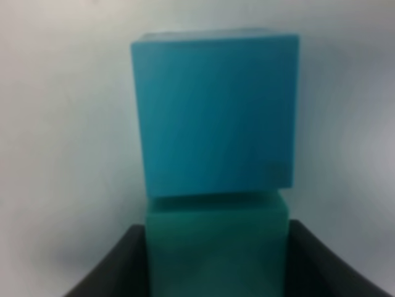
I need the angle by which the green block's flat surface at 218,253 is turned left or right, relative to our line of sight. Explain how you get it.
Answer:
Normal (right, down, forward): x=0.03, y=0.28, z=-0.96
Result: 6 deg right
